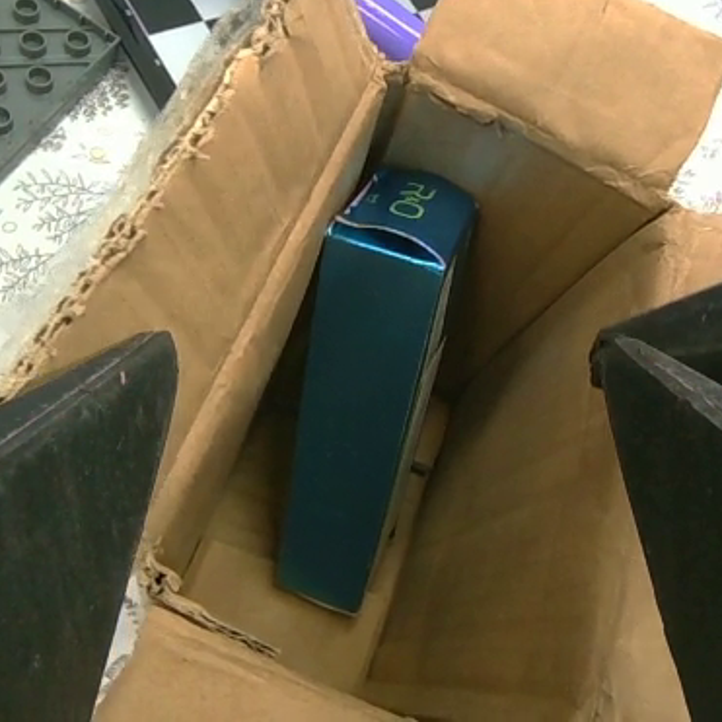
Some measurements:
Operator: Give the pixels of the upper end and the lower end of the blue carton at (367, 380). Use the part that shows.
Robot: (410, 169) and (321, 607)
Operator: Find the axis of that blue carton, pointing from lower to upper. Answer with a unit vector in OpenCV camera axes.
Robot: [0.15, -0.75, -0.64]
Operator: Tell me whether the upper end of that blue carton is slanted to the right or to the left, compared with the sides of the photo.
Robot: Right
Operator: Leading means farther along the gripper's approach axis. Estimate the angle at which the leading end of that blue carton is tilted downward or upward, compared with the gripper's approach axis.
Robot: 72° up
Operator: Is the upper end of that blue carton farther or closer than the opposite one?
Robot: Closer
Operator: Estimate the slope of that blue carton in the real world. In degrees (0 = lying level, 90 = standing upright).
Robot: 55°
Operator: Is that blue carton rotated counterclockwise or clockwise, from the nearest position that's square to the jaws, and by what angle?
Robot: 10° CW
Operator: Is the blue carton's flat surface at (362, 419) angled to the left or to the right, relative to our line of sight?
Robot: Left
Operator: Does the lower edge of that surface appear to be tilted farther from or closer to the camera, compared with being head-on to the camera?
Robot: Farther
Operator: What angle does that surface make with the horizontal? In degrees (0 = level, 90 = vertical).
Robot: 64°
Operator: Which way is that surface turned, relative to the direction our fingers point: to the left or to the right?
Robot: Left
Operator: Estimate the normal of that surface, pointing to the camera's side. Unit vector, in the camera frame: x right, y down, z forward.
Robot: [-0.26, 0.61, -0.75]
